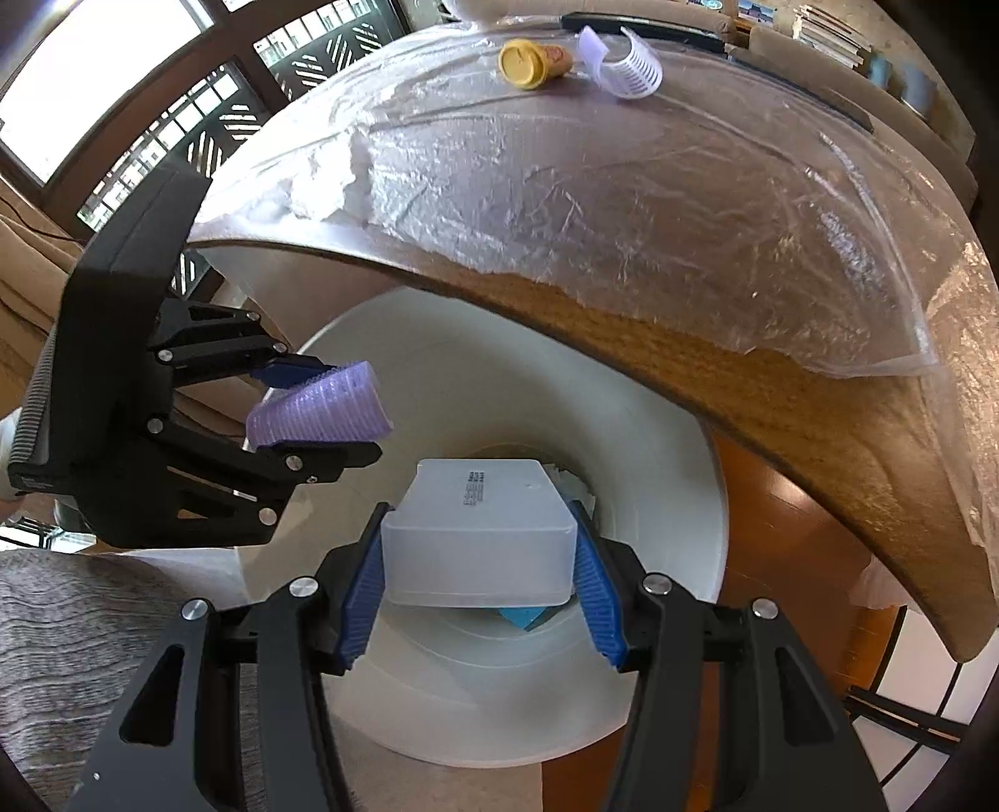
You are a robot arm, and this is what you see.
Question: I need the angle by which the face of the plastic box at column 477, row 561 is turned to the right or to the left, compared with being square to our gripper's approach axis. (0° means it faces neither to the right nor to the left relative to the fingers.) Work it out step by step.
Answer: Normal (right, down, forward): x=-0.04, y=-0.24, z=-0.97
Fingers: x=-0.04, y=-0.22, z=0.98
Result: 5 degrees left.

